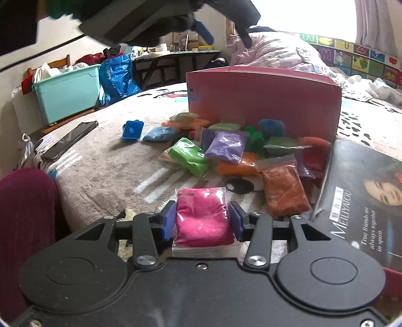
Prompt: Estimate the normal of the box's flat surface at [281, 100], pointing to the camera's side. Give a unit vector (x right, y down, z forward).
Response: [-0.53, 0.46, -0.71]

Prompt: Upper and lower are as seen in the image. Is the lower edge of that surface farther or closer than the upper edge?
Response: Farther

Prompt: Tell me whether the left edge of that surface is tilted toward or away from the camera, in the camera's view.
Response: Away

